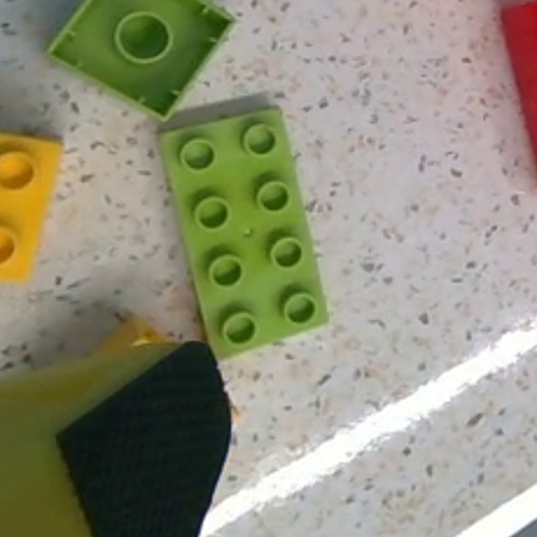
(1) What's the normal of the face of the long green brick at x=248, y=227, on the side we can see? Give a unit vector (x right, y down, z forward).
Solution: [0.17, 0.15, -0.97]
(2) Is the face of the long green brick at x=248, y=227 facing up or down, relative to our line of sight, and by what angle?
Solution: Down by 6°
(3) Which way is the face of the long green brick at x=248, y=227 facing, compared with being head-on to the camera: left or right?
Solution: Right
